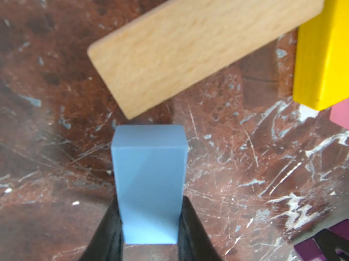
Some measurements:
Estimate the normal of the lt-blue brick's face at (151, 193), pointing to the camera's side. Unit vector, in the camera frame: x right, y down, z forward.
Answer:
x=0.15, y=0.54, z=-0.83
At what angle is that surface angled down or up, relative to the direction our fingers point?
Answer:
1° up
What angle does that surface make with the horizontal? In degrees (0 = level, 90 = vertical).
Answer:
10°
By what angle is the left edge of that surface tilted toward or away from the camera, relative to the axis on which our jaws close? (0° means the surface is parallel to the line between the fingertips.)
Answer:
2° toward
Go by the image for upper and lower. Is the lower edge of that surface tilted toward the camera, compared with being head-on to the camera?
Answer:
no
